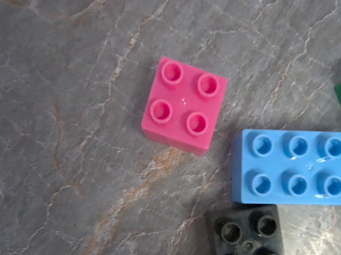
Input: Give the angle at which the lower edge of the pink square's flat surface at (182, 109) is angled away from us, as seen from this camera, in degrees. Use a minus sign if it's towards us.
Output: -18
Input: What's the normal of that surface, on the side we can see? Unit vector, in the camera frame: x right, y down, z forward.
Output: [-0.03, -0.24, -0.97]
